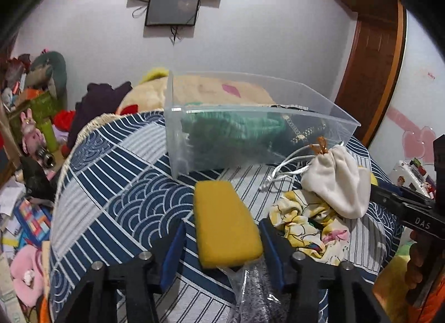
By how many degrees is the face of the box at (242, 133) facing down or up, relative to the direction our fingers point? down by 38°
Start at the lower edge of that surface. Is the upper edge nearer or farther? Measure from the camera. nearer
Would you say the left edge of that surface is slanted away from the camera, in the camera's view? no
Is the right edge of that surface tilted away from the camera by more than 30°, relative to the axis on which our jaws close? no
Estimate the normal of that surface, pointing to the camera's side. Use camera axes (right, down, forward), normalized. [0.25, 0.71, -0.66]
